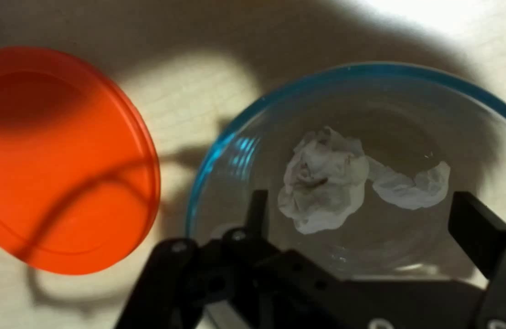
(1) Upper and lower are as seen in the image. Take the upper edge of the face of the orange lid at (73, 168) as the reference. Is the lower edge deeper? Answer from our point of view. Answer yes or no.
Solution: Yes
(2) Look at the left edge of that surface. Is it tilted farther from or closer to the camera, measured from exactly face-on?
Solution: Farther
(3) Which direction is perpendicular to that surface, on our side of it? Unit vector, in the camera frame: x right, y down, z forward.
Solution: [-0.28, 0.26, -0.92]
